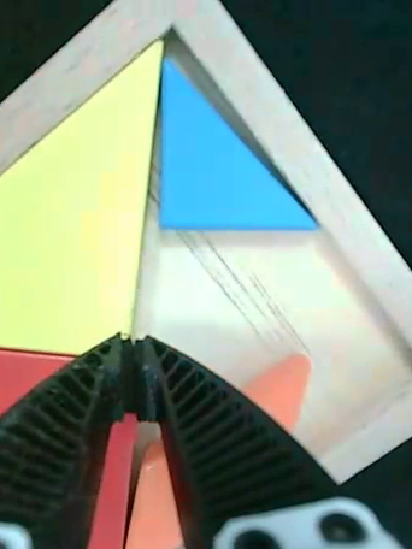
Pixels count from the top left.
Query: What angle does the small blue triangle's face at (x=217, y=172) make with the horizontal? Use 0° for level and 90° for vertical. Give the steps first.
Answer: Normal (right, down, forward): x=0.09, y=0.18, z=-0.98
Up: x=0.12, y=0.25, z=-0.96
Result: 5 degrees
